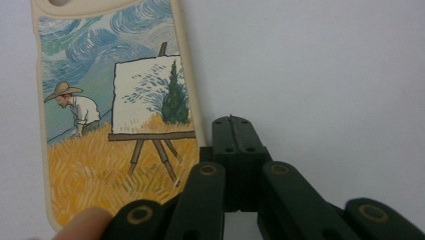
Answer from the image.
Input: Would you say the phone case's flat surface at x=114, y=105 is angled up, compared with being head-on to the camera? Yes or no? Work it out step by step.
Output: Normal (right, down, forward): x=-0.06, y=-0.17, z=-0.98
Result: yes
